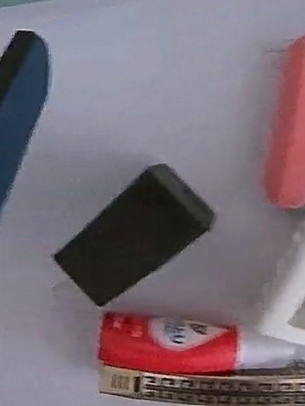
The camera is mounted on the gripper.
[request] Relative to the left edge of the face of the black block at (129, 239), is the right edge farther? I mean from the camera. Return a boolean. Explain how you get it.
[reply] Normal (right, down, forward): (-0.20, 0.14, -0.97)
Result: False
